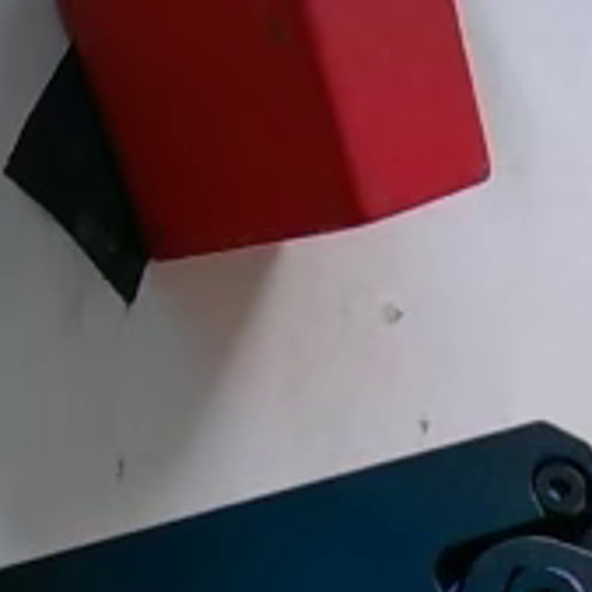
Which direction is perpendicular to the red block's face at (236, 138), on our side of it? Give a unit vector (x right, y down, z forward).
[-0.62, 0.28, -0.73]

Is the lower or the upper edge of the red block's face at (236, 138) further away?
Lower

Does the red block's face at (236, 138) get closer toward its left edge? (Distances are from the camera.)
No

